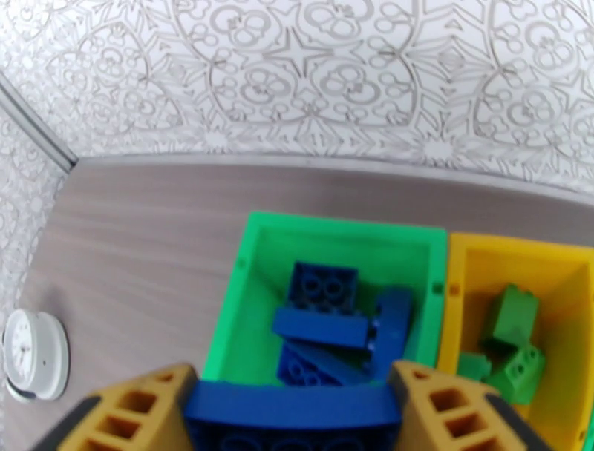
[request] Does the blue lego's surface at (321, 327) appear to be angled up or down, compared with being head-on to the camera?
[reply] up
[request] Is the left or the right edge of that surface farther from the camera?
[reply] left
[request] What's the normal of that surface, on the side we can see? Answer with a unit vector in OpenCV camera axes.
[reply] x=-0.24, y=-0.46, z=-0.85
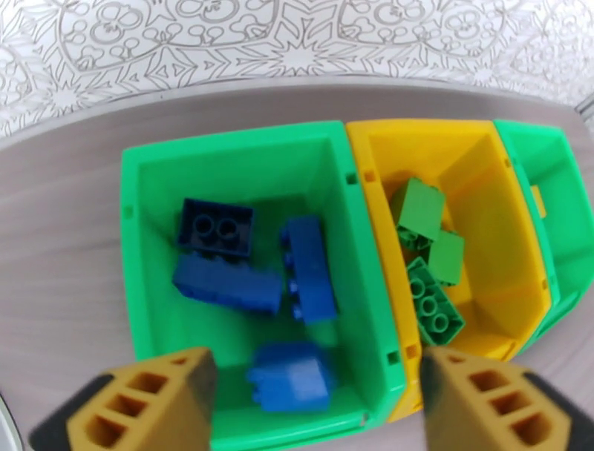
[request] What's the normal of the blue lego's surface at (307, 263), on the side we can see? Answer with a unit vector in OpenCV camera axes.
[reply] x=0.10, y=-0.25, z=-0.96
